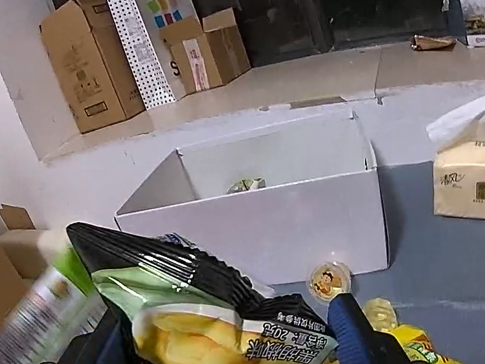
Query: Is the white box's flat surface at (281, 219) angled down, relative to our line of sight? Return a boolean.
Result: true
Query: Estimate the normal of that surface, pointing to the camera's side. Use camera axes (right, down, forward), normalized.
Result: x=-0.18, y=0.46, z=-0.87
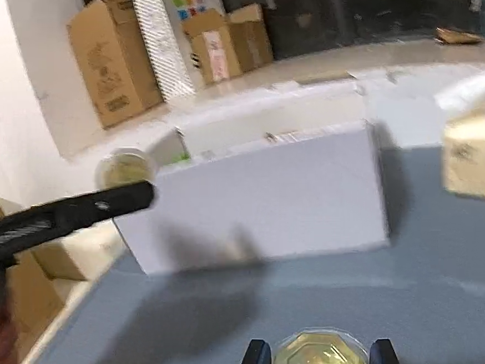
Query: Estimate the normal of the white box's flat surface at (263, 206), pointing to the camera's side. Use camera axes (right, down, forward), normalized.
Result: x=-0.26, y=0.46, z=-0.85
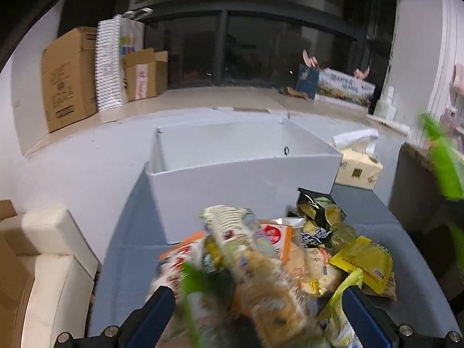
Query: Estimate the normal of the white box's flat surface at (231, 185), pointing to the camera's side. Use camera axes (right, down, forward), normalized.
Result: x=0.29, y=0.49, z=-0.82
